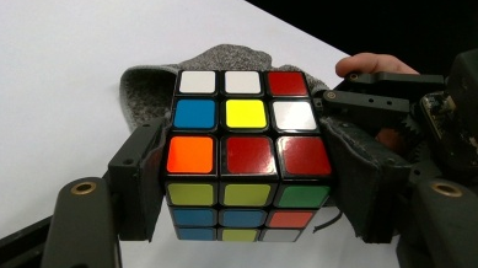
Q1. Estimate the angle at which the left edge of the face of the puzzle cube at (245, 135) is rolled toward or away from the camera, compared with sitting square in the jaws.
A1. Toward by 1 degree.

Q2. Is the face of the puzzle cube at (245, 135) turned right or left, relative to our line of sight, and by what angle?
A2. Right by 7 degrees.

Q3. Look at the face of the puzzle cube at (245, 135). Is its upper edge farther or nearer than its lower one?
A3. Farther.

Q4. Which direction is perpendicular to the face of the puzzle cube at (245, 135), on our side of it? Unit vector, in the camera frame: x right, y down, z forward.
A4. x=0.08, y=-0.60, z=-0.79

